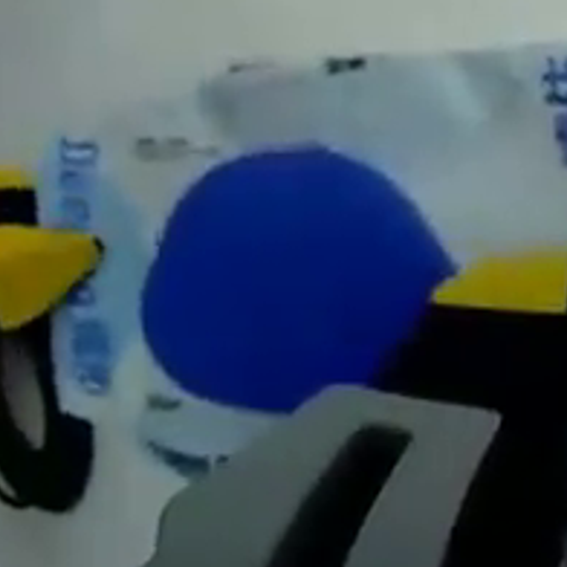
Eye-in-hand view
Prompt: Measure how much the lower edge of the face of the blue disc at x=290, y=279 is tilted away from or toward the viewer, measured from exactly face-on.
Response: 6 degrees toward.

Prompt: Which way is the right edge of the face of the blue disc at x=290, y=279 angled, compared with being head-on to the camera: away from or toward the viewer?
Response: Toward.

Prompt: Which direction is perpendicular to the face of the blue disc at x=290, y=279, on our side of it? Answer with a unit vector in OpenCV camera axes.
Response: [-0.63, -0.08, -0.77]

